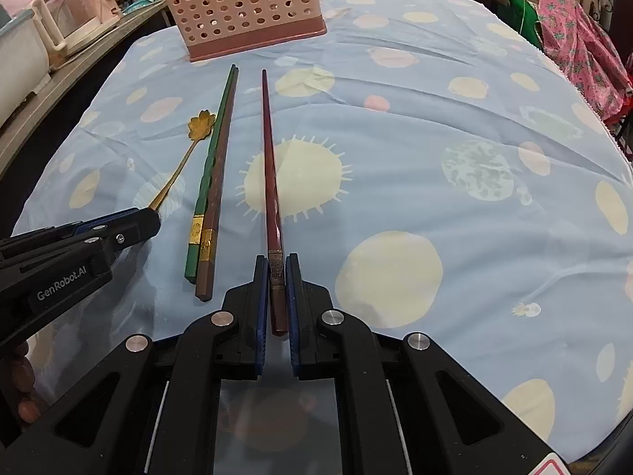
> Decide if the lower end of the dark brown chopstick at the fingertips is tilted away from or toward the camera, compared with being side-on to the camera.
Toward.
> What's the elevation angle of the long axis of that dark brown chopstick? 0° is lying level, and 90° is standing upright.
3°.
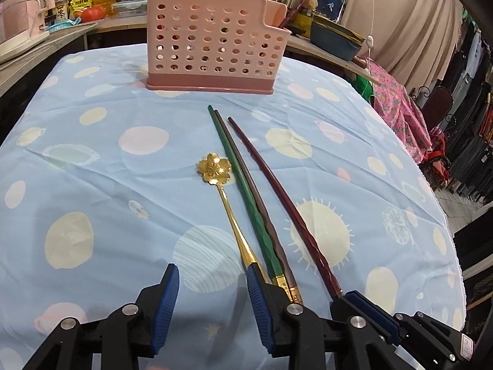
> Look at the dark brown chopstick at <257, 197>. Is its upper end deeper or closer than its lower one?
Deeper.
